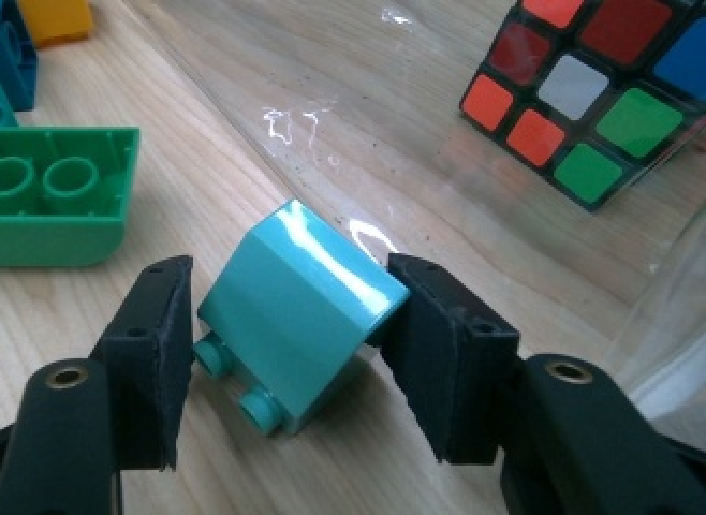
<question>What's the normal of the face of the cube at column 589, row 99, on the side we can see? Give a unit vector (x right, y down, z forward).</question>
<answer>x=-0.69, y=0.50, z=-0.53</answer>
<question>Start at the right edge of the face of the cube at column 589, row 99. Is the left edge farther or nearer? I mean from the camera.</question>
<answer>farther</answer>
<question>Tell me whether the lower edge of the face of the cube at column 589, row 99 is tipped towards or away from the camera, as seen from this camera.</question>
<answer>away from the camera</answer>
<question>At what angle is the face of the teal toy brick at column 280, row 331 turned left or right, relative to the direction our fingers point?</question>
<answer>left by 31 degrees</answer>
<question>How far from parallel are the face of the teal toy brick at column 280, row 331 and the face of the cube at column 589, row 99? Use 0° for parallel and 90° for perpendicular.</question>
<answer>45 degrees</answer>
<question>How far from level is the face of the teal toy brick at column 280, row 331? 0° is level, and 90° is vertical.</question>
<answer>44 degrees</answer>
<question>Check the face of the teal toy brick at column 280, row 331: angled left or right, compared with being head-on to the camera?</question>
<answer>left</answer>
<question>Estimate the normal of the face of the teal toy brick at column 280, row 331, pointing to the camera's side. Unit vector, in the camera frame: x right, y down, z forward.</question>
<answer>x=-0.30, y=-0.01, z=-0.95</answer>
